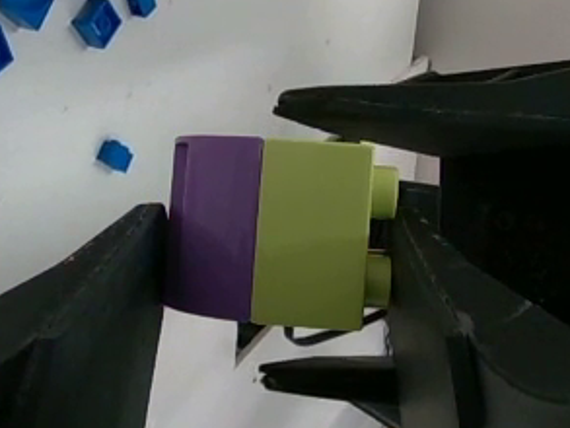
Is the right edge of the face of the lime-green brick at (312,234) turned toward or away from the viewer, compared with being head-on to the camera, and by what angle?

Toward the viewer by 1 degree.

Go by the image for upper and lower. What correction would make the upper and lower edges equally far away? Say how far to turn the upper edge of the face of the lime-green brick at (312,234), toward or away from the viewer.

Turn it away from the viewer by 2 degrees.

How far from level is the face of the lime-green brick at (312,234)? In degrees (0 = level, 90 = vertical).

70 degrees.

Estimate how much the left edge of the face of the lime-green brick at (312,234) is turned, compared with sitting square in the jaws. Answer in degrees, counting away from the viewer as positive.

0

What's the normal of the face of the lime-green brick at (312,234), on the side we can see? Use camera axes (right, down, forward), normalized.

[-0.05, 0.00, -1.00]

